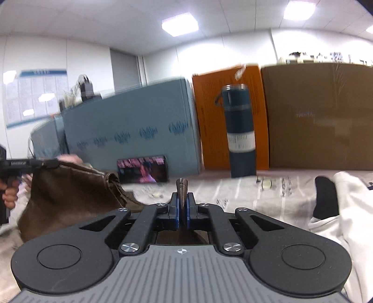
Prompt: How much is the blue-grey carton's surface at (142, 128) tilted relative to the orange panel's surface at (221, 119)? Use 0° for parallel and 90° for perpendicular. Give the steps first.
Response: Normal (right, down, forward): (-0.17, 0.24, -0.96)
Other normal: (-0.53, 0.27, -0.80)
Result: 23°

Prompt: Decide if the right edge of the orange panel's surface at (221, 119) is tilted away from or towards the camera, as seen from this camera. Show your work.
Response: Normal (right, down, forward): (-0.53, 0.27, -0.80)
Result: towards

